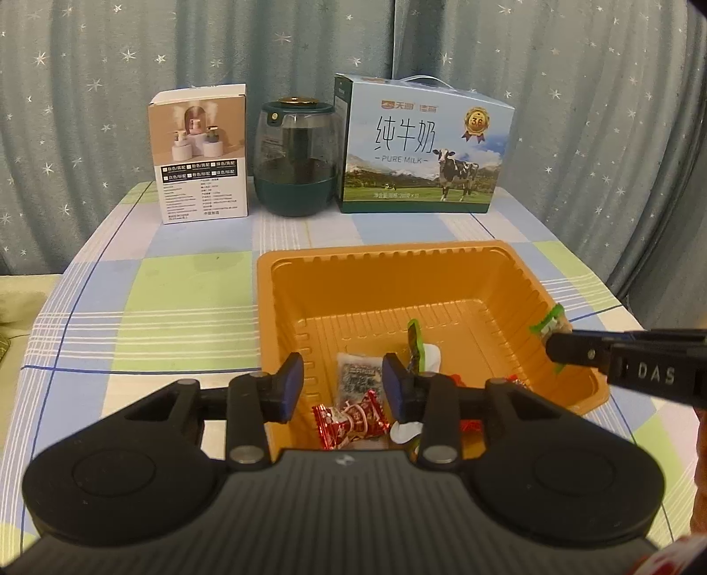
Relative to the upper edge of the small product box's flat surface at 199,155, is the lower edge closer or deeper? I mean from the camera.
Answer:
deeper
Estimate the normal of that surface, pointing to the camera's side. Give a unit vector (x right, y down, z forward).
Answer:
[0.28, 0.63, -0.73]
